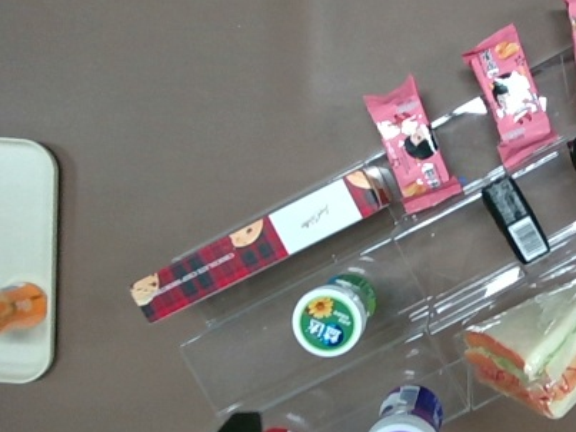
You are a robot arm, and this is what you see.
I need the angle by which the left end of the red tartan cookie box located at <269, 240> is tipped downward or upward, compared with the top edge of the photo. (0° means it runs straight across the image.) 27° down
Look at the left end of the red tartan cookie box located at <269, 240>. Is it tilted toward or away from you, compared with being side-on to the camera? Away
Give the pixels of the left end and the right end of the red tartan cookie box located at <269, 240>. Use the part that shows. <138, 306> and <385, 183>
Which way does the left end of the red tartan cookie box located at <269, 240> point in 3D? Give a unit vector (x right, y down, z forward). (-0.84, 0.44, 0.30)
